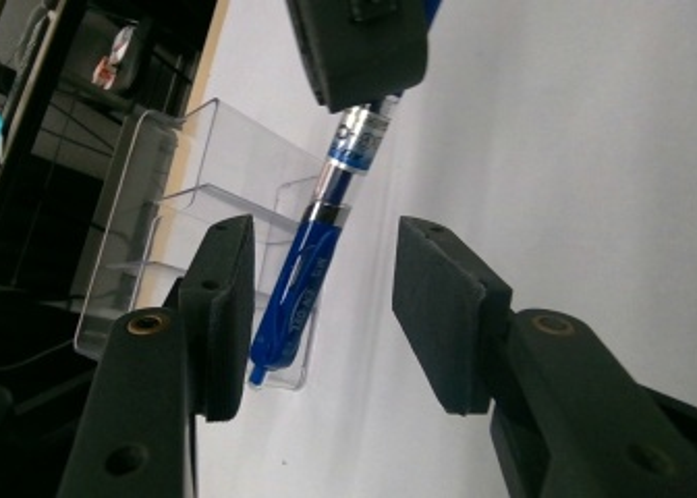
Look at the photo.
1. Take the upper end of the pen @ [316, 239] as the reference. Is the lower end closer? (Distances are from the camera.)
no
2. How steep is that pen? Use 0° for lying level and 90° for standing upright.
11 deg
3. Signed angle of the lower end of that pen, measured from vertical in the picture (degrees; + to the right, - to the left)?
-21
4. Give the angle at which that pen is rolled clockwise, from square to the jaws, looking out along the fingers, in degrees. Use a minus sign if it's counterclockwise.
20
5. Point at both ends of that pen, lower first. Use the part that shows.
[258, 386] and [375, 87]
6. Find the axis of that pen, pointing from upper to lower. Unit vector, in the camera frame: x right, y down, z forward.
x=-0.37, y=0.89, z=0.25
